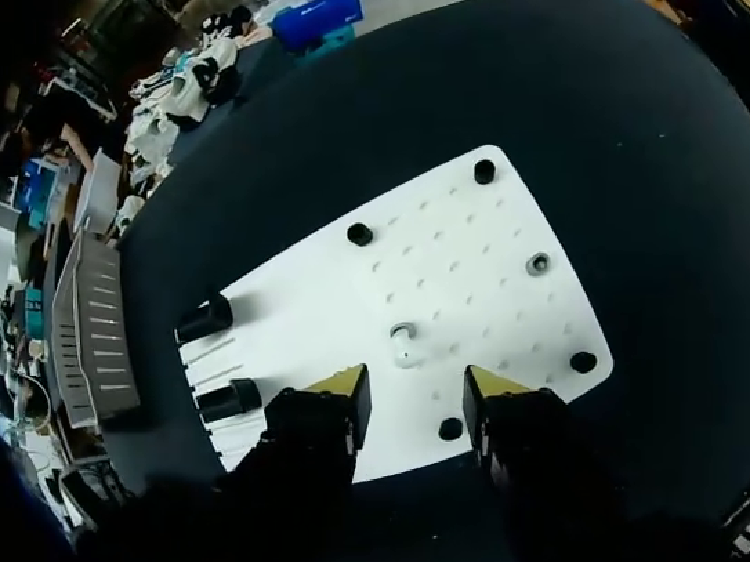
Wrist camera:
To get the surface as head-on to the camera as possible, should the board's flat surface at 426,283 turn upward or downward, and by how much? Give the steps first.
Normal (right, down, forward): [-0.30, -0.10, -0.95]
Result: Turn it 5 degrees downward
